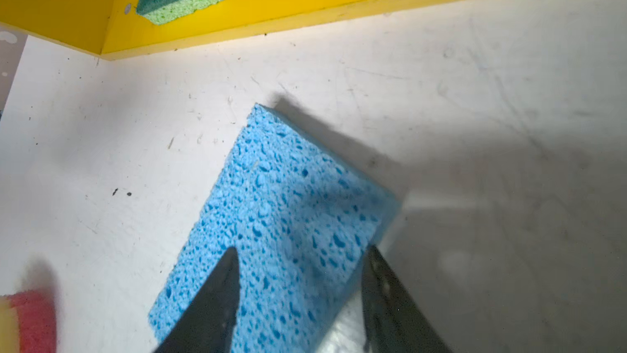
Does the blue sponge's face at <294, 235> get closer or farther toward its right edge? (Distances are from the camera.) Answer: Closer.
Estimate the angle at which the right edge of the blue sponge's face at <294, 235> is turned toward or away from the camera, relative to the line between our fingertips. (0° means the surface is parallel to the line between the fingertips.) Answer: Toward the camera by 31 degrees.
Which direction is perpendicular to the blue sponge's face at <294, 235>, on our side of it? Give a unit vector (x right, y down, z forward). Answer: [-0.47, 0.02, -0.88]
